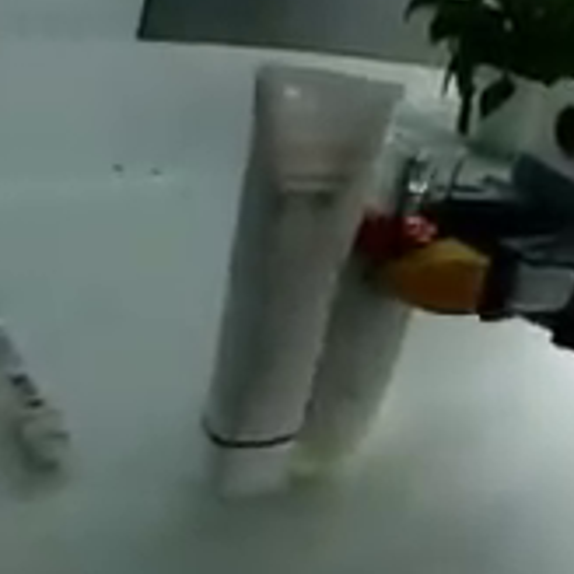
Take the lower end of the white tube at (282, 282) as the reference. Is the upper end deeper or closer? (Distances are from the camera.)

Closer

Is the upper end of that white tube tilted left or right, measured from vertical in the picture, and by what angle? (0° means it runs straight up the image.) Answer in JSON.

{"direction": "right", "degrees": 12}

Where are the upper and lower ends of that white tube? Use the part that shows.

(327, 69) and (239, 495)

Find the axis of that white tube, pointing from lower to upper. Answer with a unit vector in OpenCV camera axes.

(0.18, -0.88, -0.43)

